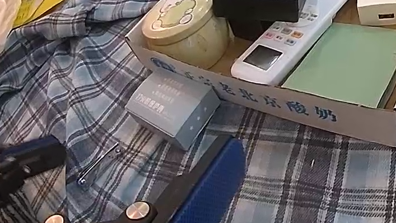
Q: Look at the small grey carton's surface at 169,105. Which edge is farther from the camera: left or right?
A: Left.
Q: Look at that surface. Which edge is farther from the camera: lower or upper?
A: Upper.
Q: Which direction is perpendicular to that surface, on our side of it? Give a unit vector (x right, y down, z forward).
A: [-0.39, -0.58, -0.72]
